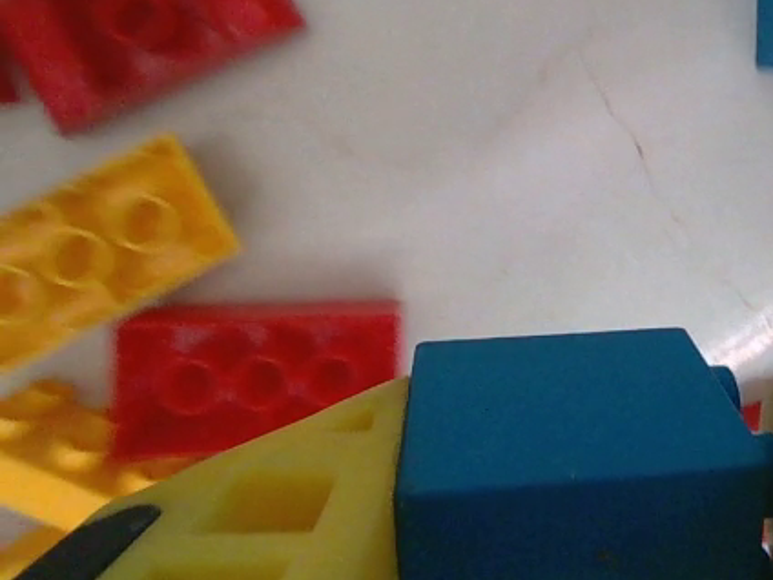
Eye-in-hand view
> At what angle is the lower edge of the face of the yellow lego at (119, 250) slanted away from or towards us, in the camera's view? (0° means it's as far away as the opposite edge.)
6 degrees away from us
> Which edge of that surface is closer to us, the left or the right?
the right edge
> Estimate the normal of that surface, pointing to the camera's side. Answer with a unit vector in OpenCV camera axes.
(-0.10, 0.16, -0.98)
